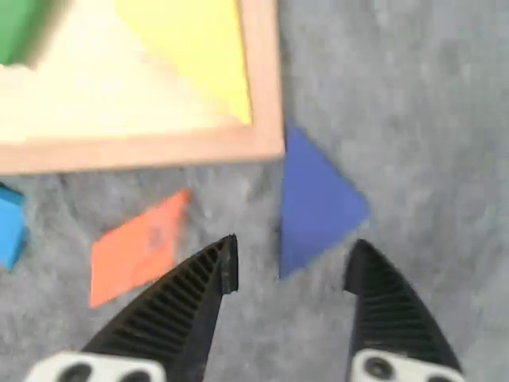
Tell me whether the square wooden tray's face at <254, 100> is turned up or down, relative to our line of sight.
down

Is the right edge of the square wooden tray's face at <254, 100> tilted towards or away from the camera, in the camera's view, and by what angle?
towards the camera by 6°

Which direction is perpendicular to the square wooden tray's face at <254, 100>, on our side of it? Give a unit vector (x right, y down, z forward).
[-0.10, 0.50, -0.86]

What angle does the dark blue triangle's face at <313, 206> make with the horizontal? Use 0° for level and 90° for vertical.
1°

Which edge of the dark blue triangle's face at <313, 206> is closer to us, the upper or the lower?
the upper edge

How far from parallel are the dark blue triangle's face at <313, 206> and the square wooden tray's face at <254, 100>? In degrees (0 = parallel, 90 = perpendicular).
6°

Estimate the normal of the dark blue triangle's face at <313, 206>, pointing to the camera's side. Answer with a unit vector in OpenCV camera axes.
[-0.02, 0.43, -0.90]

